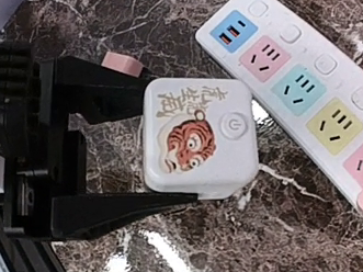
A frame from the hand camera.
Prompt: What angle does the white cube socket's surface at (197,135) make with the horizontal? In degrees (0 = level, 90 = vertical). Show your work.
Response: Normal (right, down, forward): x=0.09, y=-0.30, z=-0.95
Up: x=-0.43, y=-0.26, z=-0.86
Result: 31°

